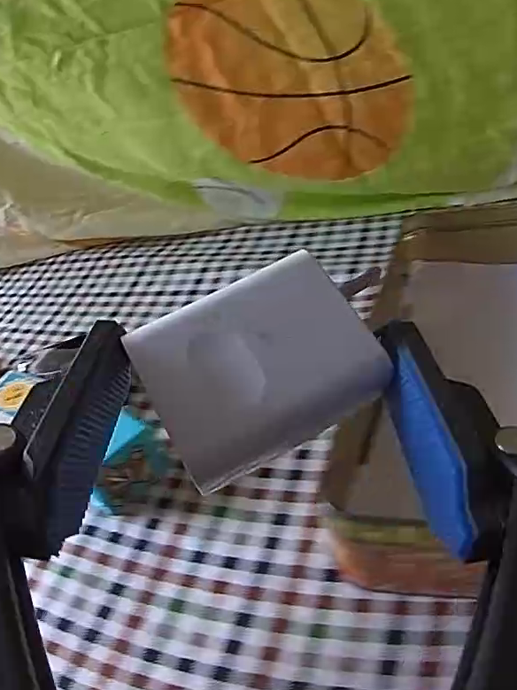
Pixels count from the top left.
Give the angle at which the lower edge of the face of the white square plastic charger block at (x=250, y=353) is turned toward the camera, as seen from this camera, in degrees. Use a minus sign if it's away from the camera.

20

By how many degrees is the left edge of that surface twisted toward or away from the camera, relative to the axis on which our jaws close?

Away from the camera by 3 deg

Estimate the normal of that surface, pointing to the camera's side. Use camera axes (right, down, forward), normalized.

(-0.04, -0.36, -0.93)

